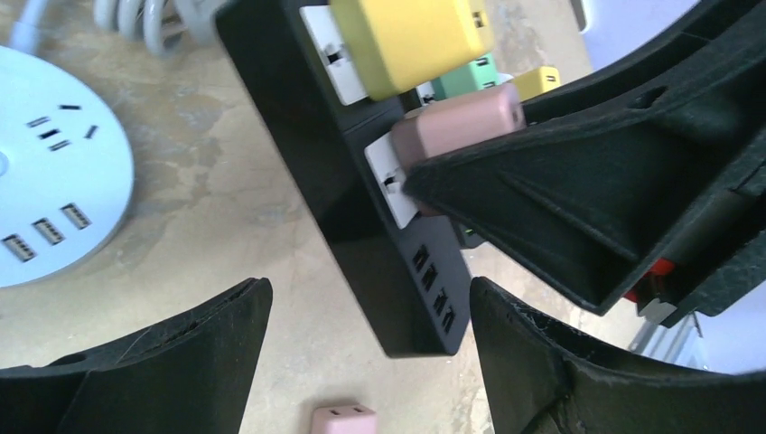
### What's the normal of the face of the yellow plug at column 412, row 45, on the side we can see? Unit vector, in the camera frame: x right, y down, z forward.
x=-0.29, y=0.45, z=-0.84

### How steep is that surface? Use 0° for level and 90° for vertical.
60°.

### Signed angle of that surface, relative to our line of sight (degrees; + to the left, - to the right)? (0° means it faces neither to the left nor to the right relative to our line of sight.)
13

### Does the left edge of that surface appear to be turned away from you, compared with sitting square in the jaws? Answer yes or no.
Yes.

